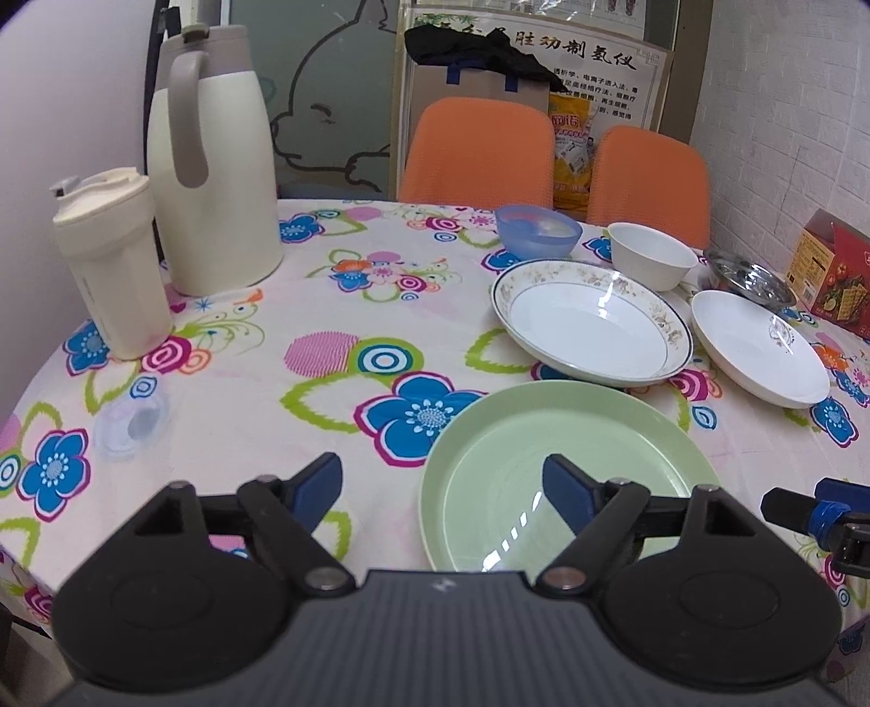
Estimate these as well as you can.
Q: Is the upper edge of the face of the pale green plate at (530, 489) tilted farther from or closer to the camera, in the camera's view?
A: Farther.
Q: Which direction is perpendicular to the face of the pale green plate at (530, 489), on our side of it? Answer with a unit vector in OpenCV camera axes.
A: [0.05, -0.77, -0.64]
